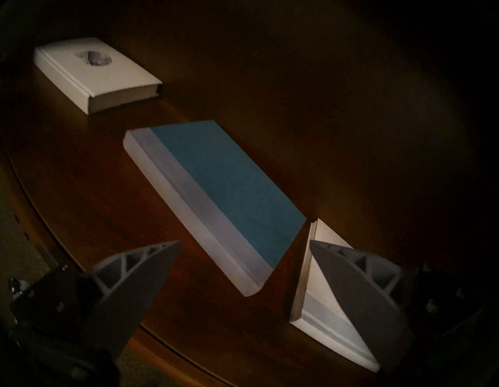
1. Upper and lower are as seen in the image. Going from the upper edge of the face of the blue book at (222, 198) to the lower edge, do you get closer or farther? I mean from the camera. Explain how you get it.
Normal (right, down, forward): (0.52, -0.59, -0.63)
Result: Closer
